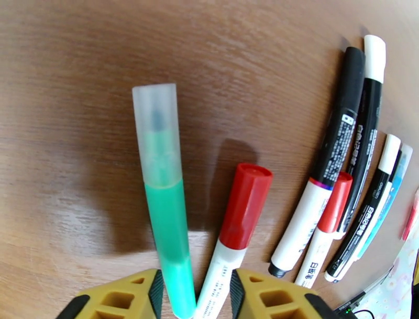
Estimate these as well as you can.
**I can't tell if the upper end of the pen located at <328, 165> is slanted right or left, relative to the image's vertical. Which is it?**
Right

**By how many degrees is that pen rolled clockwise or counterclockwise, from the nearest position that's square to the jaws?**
16 deg clockwise

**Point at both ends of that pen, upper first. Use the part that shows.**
<355, 48> and <273, 275>

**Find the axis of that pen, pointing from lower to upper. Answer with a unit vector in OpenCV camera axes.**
x=0.29, y=-0.93, z=-0.22

